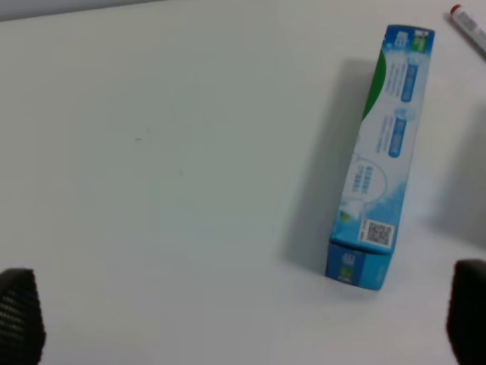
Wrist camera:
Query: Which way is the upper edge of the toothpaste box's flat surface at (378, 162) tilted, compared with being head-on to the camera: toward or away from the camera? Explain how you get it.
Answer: Normal (right, down, forward): [-0.03, -0.60, -0.80]
Result: Away
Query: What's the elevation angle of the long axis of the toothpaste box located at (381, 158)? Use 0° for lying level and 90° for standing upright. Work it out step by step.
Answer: Ends: upper (411, 26); lower (354, 285)
Axis, lower to upper (right, down, forward): [0.32, -0.76, 0.56]
Up: [-0.06, -0.59, -0.80]
Result: 1°
